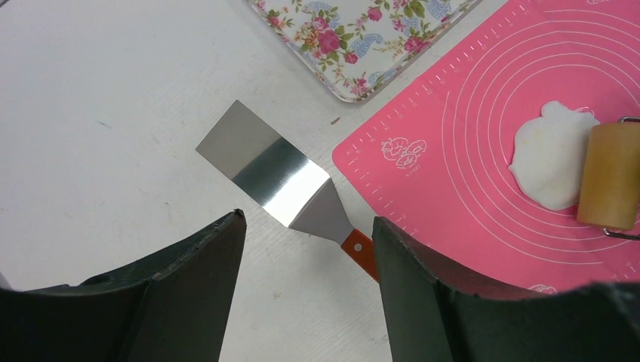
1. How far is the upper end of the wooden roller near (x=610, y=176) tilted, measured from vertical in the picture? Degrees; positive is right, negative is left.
6
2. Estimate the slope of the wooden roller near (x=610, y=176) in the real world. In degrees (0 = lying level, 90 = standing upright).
5°
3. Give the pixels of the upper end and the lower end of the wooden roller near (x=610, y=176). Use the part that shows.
(x=616, y=122) and (x=605, y=228)
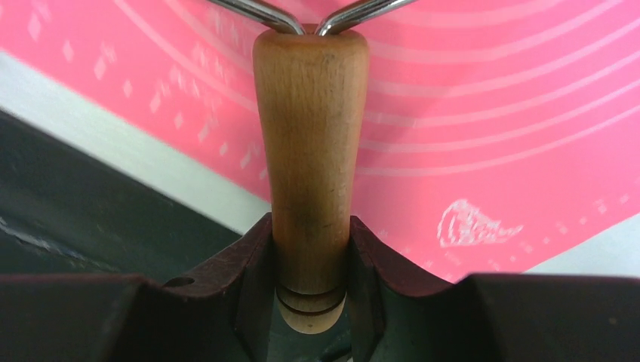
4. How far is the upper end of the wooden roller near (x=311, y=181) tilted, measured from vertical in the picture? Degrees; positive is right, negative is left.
1
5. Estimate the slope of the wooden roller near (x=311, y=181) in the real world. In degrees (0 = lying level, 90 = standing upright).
7°
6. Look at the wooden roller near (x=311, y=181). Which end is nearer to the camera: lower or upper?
the upper end
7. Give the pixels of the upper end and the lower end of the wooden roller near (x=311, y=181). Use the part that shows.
(x=313, y=30) and (x=309, y=333)
